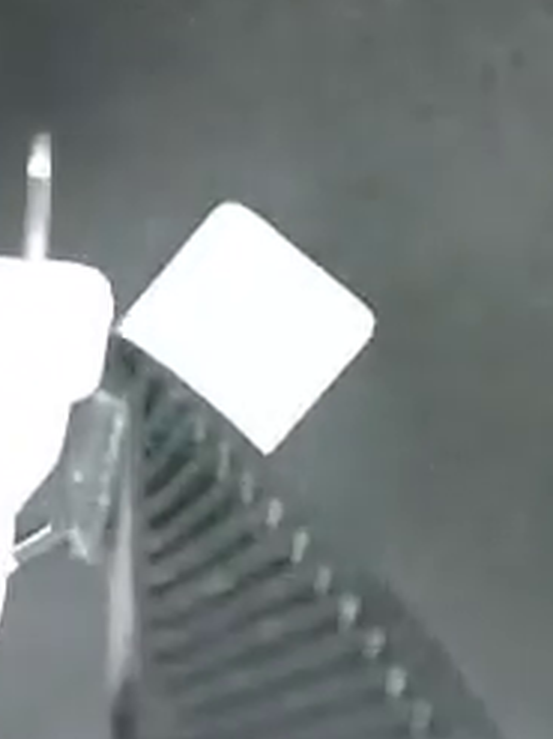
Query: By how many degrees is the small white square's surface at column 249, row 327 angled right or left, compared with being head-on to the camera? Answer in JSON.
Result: {"direction": "right", "degrees": 13}
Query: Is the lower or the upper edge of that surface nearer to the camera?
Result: The upper edge
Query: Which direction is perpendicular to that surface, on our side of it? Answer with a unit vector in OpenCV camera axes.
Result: x=0.23, y=0.31, z=-0.92
